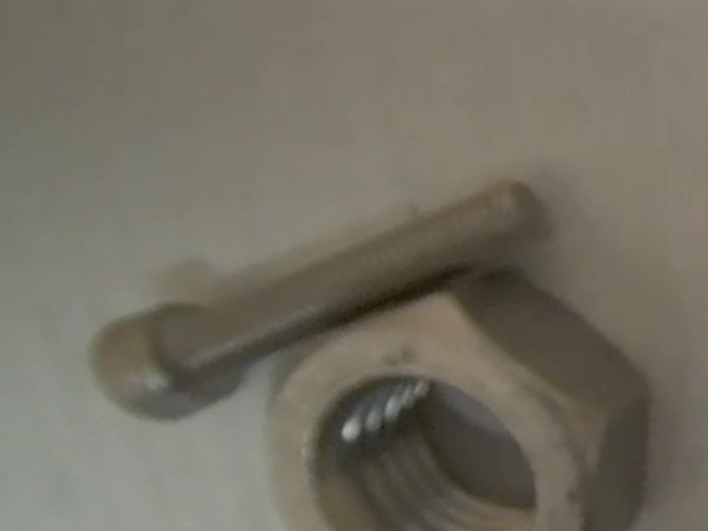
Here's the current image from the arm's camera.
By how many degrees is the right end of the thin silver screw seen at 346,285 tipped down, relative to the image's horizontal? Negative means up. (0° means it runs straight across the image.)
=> -23
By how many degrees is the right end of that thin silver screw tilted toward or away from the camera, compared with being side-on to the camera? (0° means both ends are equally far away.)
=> Toward by 37°
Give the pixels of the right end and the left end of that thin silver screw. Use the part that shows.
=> 540,201 and 102,390
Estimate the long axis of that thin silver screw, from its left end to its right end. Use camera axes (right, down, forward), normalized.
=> (0.72, -0.39, -0.57)
